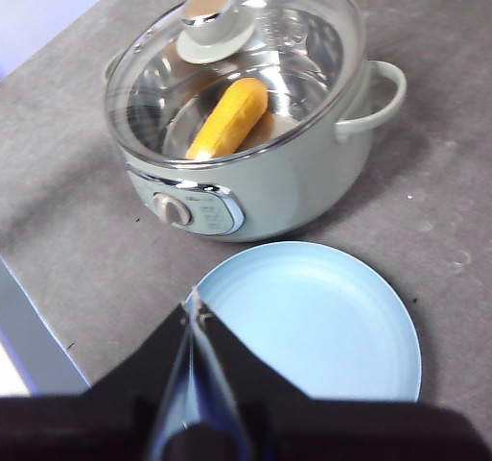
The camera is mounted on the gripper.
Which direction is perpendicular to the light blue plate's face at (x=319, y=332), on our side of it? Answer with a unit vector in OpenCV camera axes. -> [-0.22, -0.51, -0.83]
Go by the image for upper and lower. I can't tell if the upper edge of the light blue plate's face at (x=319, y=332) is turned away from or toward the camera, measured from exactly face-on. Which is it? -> away
